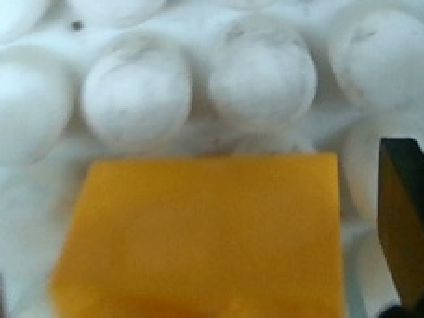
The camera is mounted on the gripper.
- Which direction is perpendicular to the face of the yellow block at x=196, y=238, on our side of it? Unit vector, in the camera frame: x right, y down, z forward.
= x=-0.09, y=-0.75, z=-0.65
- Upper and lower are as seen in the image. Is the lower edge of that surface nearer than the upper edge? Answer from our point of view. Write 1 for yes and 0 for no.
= 1
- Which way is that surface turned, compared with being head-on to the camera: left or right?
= left
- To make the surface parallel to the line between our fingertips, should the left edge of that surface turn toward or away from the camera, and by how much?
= turn it toward the camera by 4°
